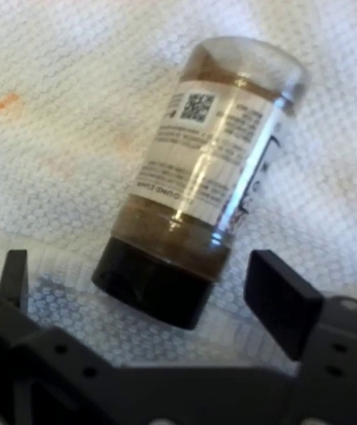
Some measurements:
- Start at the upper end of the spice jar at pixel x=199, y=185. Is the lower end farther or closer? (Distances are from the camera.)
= Closer
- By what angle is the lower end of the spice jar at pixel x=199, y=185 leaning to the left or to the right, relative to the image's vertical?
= Left by 25°
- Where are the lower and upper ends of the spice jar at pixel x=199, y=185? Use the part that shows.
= x=141, y=310 and x=265, y=42
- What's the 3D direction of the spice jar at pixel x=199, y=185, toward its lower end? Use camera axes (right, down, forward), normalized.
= x=-0.40, y=0.91, z=-0.10
